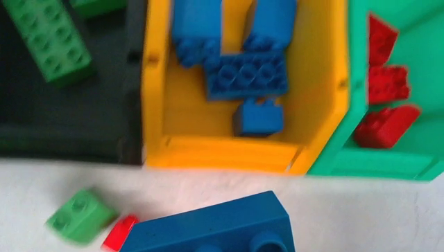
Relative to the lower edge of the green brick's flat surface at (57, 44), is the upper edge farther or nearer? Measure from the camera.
Farther.
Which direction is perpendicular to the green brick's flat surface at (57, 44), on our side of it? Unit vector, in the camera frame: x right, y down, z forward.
x=0.29, y=-0.20, z=-0.94
